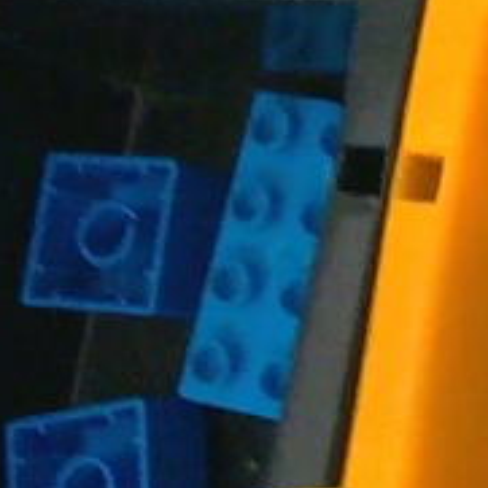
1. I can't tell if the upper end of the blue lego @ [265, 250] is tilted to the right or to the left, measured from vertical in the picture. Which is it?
to the right
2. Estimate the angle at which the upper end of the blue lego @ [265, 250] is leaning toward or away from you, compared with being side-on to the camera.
1° away from me
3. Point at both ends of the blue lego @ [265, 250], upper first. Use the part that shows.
[300, 95] and [230, 413]
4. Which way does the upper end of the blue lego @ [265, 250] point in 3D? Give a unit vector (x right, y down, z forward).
(0.19, -0.98, 0.03)
